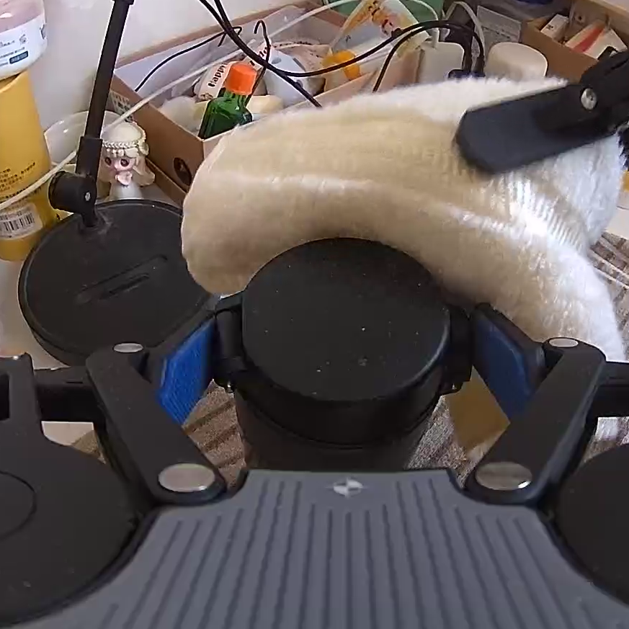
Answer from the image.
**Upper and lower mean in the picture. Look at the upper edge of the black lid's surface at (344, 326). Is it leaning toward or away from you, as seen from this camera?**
away

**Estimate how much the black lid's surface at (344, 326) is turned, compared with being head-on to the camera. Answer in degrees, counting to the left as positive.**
-3

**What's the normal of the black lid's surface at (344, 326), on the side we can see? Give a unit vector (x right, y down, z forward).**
[0.01, -0.64, -0.76]

